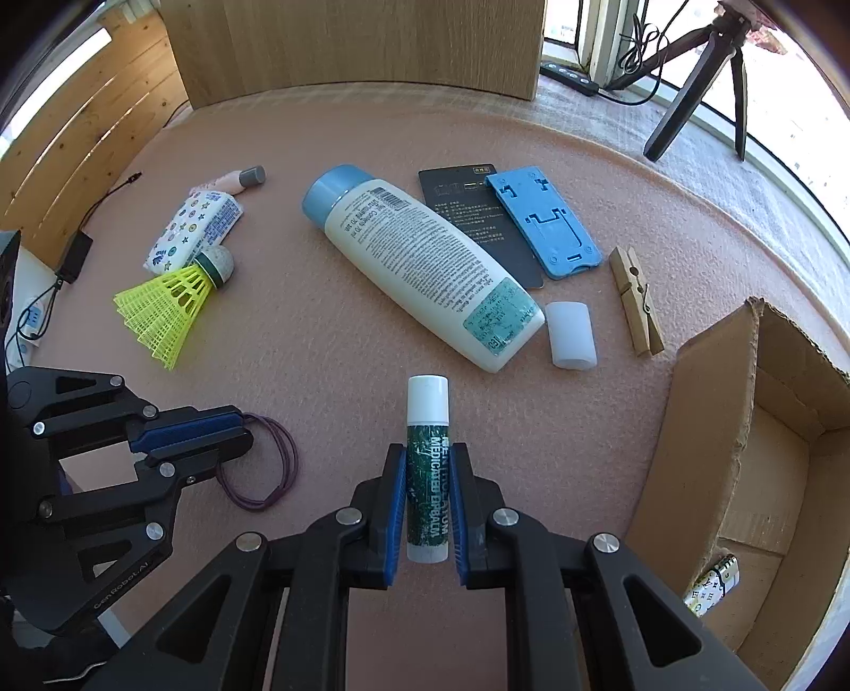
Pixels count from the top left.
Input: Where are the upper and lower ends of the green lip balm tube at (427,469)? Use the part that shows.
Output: (428,375) and (426,563)
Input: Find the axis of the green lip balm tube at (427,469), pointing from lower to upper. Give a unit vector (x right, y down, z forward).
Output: x=0.02, y=-0.95, z=0.30
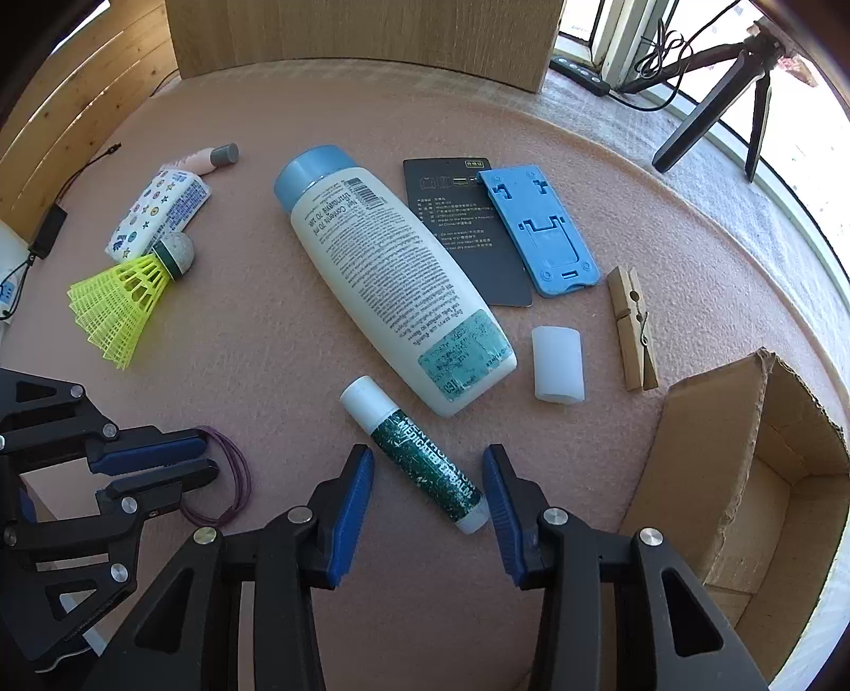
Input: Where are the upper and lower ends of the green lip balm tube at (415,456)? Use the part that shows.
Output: (350,384) and (484,524)
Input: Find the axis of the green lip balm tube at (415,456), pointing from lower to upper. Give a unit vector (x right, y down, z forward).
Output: x=-0.69, y=-0.69, z=0.23
